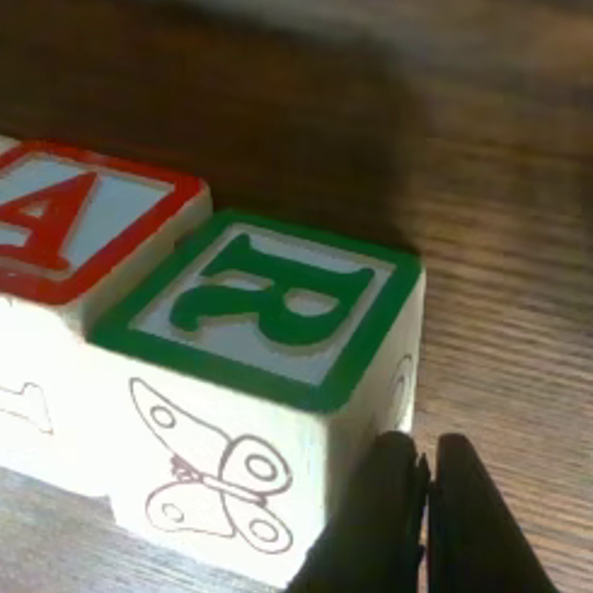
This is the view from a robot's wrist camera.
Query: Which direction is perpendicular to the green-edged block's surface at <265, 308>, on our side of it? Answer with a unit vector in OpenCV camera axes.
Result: [0.00, -0.76, -0.65]
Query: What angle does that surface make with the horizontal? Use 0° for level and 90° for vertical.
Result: 88°
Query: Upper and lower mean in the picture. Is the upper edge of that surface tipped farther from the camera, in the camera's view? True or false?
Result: true
